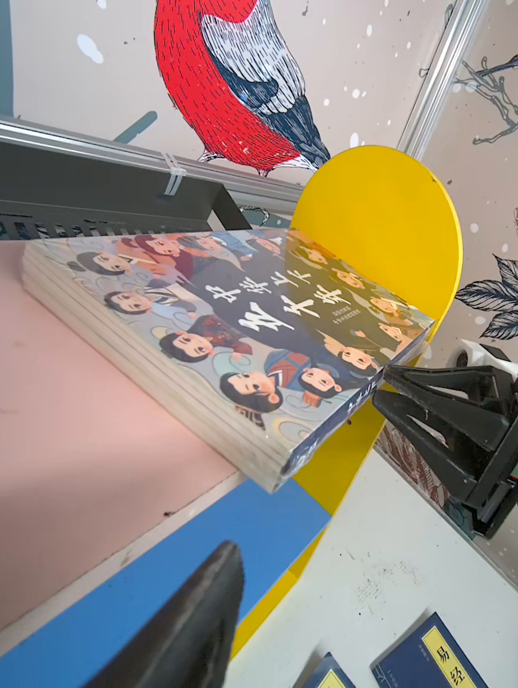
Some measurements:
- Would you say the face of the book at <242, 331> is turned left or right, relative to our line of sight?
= Right
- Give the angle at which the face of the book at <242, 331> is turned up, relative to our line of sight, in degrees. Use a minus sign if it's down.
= 58
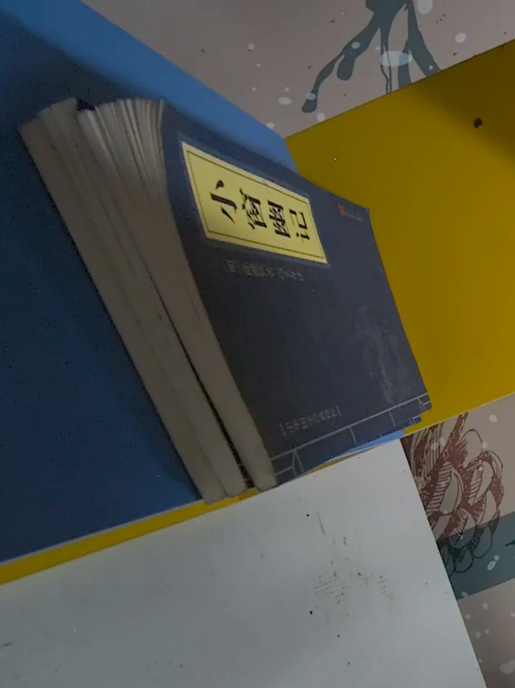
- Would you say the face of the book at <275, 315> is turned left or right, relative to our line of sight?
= Right
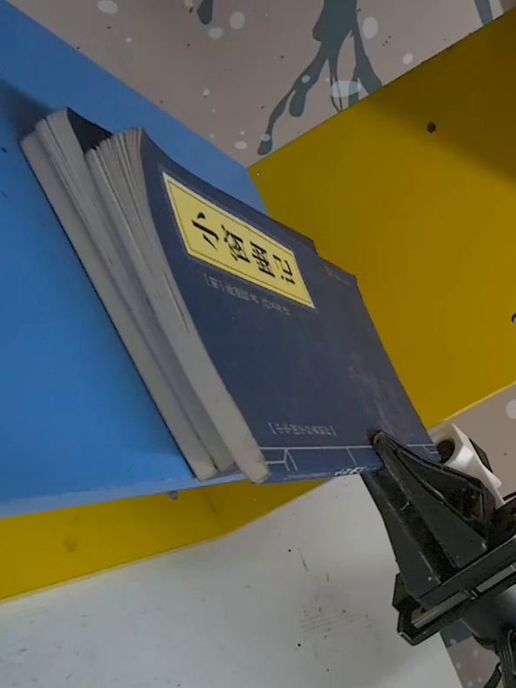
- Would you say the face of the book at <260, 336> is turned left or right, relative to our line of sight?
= Right
